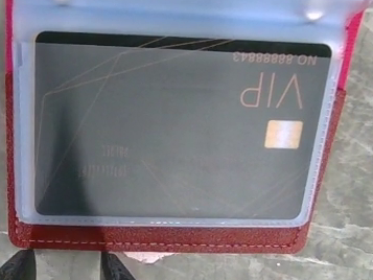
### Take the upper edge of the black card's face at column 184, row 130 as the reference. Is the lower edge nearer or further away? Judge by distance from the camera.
Further away

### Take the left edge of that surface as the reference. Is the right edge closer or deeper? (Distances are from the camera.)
Deeper

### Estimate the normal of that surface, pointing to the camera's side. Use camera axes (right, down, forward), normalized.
x=0.25, y=0.21, z=-0.94

